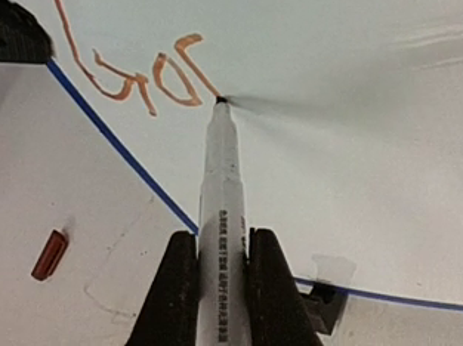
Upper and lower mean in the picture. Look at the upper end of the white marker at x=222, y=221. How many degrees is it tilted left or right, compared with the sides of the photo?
1 deg left

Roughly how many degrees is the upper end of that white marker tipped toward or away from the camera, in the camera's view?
52 deg away

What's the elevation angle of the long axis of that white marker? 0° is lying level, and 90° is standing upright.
29 deg

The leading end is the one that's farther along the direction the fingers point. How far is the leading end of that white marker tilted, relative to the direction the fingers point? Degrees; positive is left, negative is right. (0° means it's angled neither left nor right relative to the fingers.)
1

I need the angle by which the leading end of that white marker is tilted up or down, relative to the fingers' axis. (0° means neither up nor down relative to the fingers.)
10 deg down

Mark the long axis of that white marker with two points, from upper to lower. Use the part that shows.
x=221, y=98 and x=224, y=345

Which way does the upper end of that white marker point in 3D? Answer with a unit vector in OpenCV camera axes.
x=-0.02, y=-0.59, z=0.81

